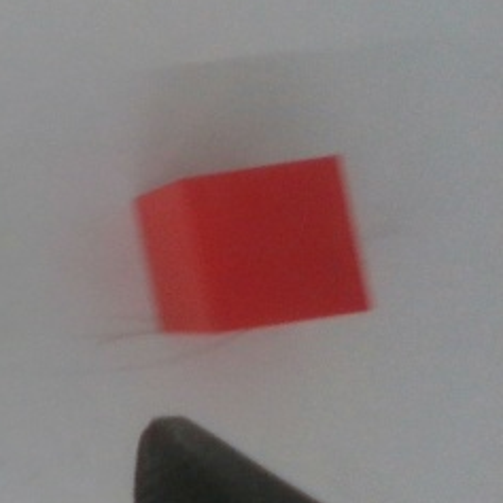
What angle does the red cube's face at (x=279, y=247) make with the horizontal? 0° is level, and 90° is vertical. 9 deg
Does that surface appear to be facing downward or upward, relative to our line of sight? upward
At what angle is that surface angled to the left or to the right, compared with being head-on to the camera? to the right by 14 deg
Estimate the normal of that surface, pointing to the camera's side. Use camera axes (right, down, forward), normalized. (0.22, -0.17, -0.96)
